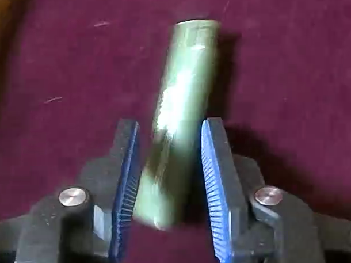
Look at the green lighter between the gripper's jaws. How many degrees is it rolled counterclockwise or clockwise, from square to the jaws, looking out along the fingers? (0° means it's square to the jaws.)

14° CW.

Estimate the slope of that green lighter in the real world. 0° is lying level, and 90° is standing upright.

2°.

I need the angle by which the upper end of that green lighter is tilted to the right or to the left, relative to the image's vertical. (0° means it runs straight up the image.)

12° right.

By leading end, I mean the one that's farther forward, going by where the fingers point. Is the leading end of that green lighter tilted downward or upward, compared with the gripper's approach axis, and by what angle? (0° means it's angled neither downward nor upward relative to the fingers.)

55° up.

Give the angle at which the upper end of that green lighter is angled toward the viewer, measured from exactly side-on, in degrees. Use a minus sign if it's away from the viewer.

-7

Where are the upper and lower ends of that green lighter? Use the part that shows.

(200, 17) and (156, 229)

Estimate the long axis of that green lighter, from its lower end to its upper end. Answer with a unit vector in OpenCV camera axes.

x=0.20, y=-0.98, z=0.09

